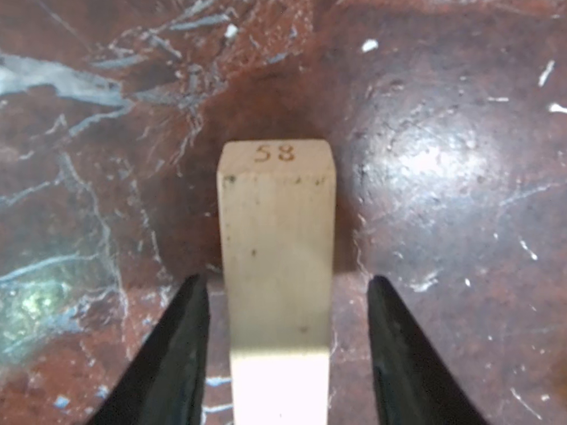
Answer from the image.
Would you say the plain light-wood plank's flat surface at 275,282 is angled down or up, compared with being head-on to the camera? Down
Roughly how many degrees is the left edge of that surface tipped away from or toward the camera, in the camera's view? 1° away from the camera
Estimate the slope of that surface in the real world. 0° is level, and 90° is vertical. 2°
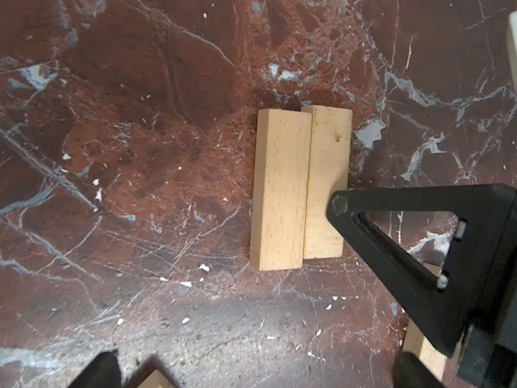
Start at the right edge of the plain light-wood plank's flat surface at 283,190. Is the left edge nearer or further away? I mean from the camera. Nearer
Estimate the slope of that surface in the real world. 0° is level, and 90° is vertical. 1°
